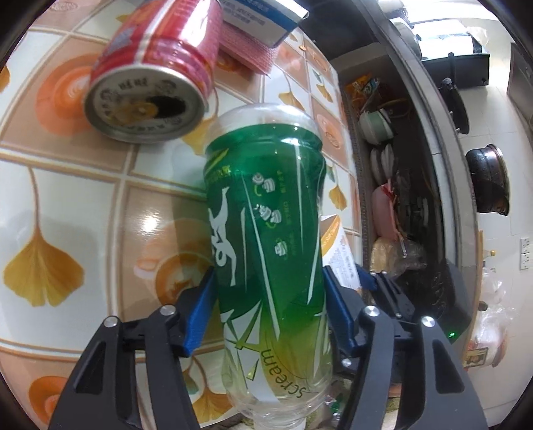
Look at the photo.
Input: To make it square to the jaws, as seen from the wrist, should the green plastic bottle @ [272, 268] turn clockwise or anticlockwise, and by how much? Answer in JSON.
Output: {"turn": "clockwise", "degrees": 6}
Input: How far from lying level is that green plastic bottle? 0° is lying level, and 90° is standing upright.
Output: 0°
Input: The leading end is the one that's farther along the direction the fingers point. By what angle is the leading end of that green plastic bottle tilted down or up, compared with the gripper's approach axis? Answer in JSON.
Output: {"direction": "up", "degrees": 71}
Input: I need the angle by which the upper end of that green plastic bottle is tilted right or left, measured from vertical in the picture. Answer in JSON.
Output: {"direction": "left", "degrees": 5}
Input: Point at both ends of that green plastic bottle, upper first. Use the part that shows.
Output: [257, 104] and [285, 429]
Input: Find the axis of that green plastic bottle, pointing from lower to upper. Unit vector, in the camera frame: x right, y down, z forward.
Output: (-0.09, -0.99, 0.10)
